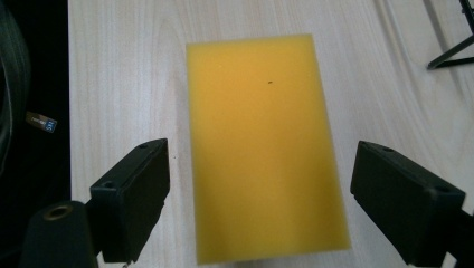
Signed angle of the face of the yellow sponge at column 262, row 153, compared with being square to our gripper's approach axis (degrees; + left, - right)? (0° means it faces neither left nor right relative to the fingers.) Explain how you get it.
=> Normal (right, down, forward): [0.00, -0.21, -0.98]
Fingers: [-0.01, -0.30, 0.96]
Result: 1
